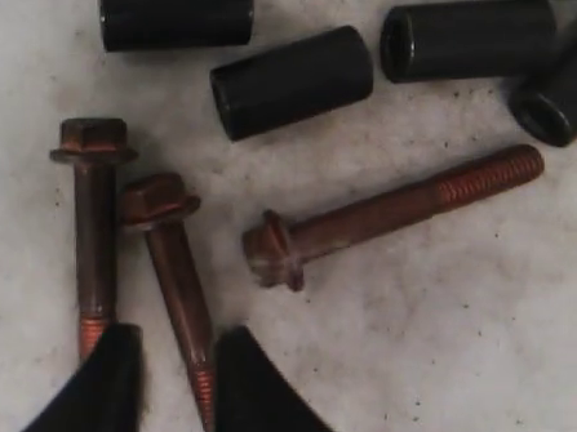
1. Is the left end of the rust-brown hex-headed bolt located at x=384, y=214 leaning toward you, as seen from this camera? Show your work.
Ends: left x=249, y=264; right x=541, y=157
Axis, right to left (right, down, forward): (-0.90, 0.34, -0.27)
Result: yes
